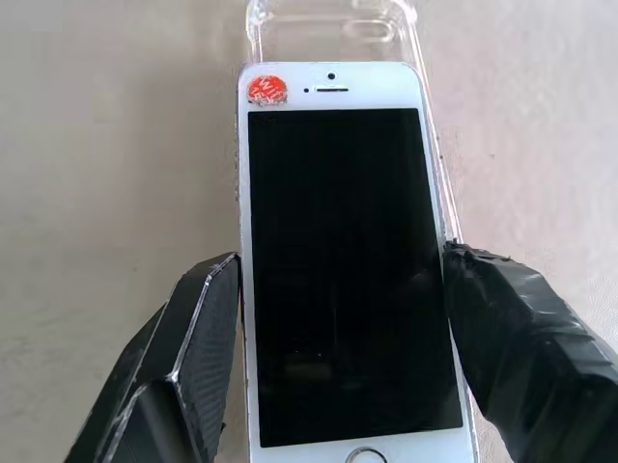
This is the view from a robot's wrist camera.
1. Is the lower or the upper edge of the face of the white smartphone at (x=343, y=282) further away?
upper
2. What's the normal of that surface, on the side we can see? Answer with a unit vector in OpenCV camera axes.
(0.06, -0.27, -0.96)
